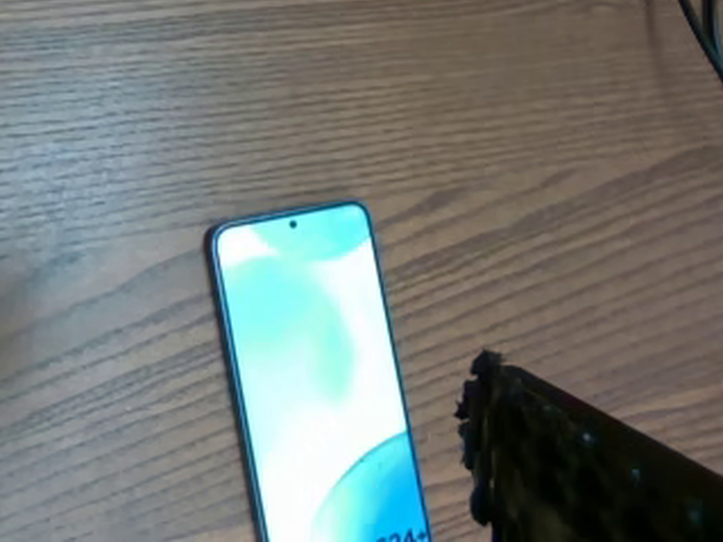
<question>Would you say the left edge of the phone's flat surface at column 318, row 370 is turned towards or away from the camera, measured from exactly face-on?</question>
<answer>towards the camera</answer>
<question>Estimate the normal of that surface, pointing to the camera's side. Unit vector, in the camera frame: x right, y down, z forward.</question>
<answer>(0.53, 0.04, -0.85)</answer>
